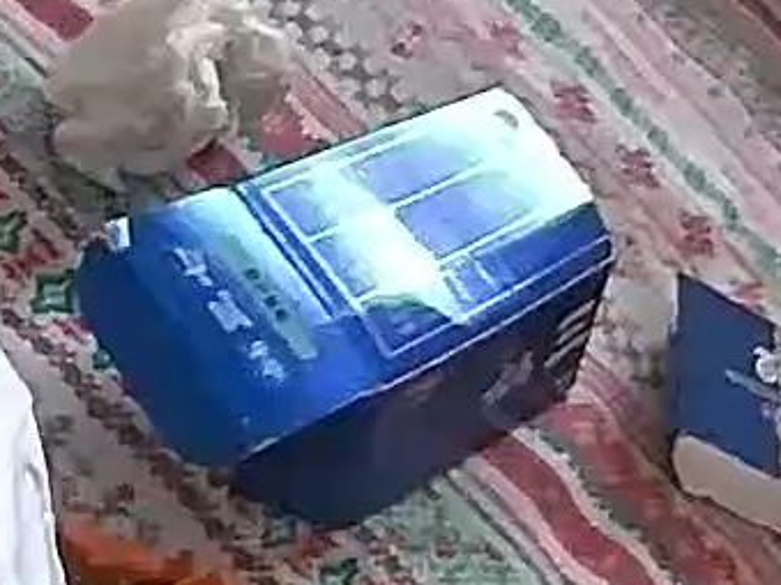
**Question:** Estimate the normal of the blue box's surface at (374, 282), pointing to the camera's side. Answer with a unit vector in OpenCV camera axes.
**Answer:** x=0.53, y=-0.55, z=-0.64

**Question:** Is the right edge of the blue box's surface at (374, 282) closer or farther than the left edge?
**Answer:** Farther.

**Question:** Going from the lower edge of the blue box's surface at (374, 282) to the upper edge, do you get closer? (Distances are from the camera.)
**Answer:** No.

